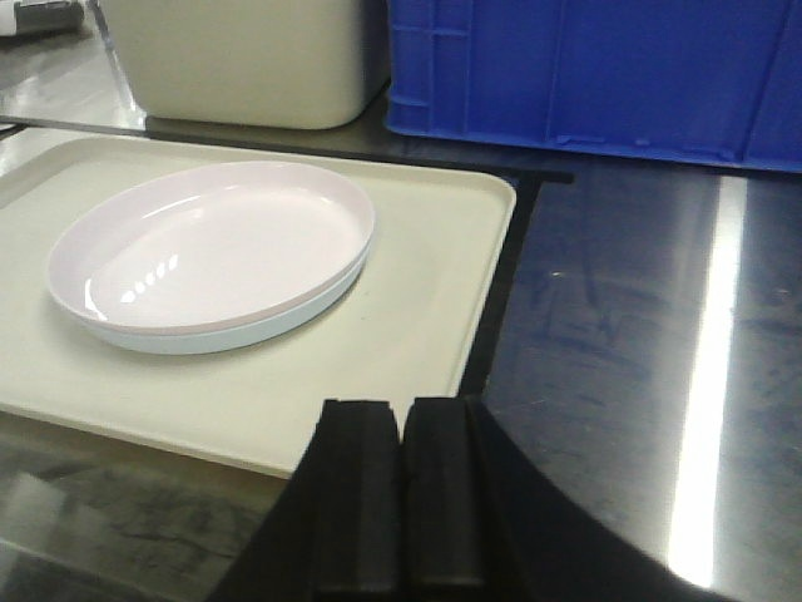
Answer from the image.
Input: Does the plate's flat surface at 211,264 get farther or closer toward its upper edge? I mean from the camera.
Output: farther
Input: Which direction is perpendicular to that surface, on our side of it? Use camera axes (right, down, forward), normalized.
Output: (-0.05, -0.77, -0.64)
